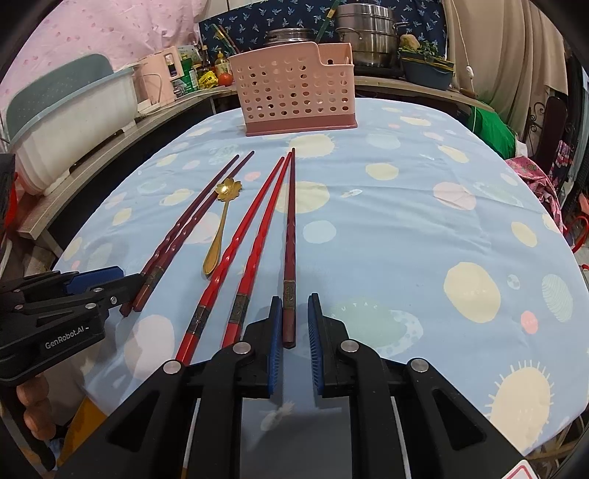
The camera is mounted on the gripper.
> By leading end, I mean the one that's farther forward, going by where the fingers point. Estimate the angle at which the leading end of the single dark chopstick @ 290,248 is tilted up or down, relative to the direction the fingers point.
Up by 33 degrees
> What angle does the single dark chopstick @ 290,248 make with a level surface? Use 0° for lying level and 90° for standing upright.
0 degrees
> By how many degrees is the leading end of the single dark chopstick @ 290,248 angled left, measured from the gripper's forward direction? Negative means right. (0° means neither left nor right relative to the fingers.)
0
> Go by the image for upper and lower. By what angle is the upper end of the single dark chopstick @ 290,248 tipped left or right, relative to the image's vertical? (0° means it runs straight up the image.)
Right by 1 degree
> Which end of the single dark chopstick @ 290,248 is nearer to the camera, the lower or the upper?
Lower
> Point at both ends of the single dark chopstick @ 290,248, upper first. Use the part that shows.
293,149 and 288,348
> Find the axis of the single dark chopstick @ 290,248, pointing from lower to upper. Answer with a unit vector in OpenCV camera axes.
x=0.01, y=-0.71, z=0.70
